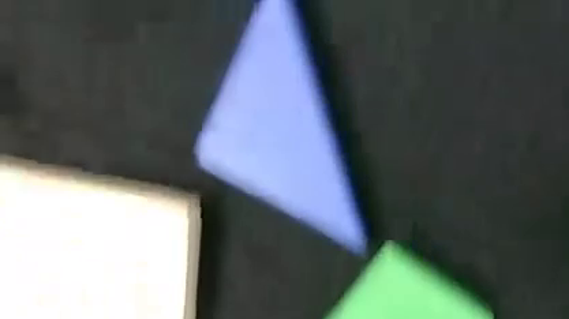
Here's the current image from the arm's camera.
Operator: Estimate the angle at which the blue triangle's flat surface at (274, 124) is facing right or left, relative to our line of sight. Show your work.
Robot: Normal (right, down, forward): x=-0.22, y=0.16, z=-0.96
Result: Left by 14°
